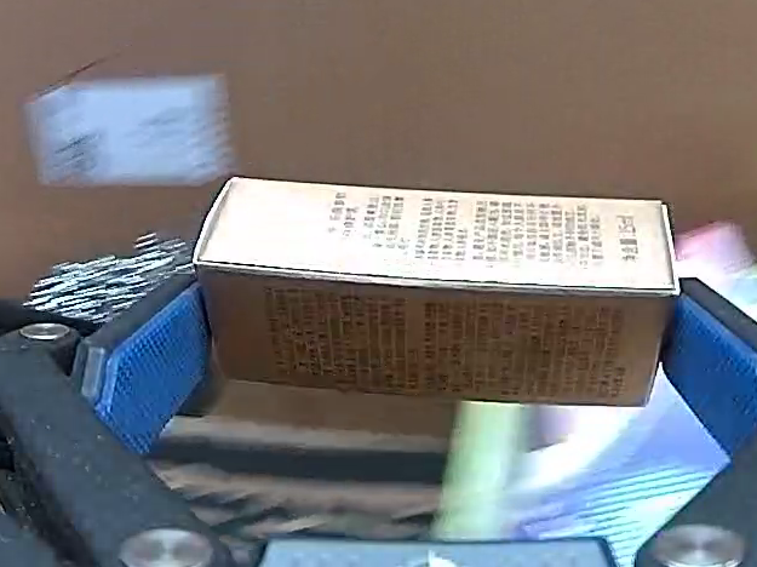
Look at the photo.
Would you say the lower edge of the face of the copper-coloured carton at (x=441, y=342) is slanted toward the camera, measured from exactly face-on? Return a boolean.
False
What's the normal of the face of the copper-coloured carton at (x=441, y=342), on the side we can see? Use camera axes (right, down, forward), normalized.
(-0.13, 0.63, -0.76)
